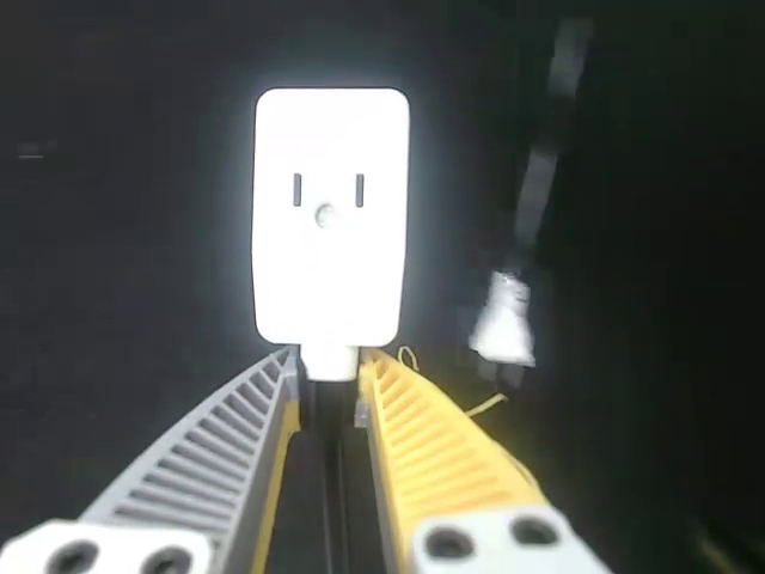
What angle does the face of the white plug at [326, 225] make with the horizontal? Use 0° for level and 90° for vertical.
5 deg
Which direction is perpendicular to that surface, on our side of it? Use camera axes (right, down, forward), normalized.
[0.01, 0.11, -0.99]
